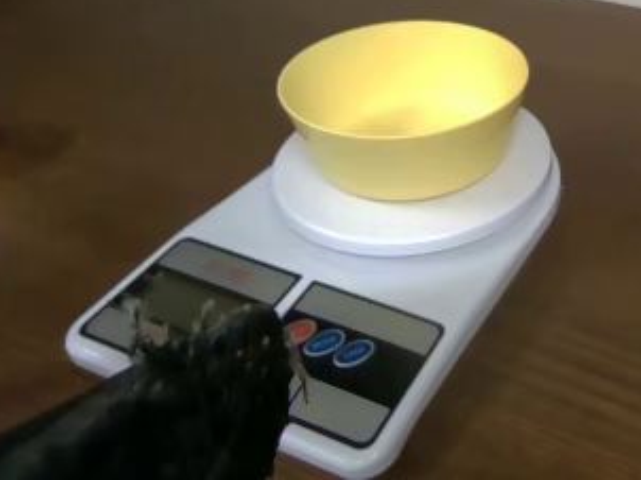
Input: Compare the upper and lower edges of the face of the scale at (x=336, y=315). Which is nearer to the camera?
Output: lower
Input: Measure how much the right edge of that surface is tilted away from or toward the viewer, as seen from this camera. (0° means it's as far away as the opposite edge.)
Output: toward by 17 degrees
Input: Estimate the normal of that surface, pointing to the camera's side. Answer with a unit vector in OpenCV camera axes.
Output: x=-0.24, y=-0.68, z=-0.69
